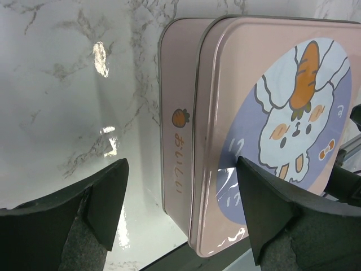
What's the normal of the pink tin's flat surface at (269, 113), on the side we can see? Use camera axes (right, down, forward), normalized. x=0.51, y=0.38, z=-0.77
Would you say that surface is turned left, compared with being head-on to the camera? no
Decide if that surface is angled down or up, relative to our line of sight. down
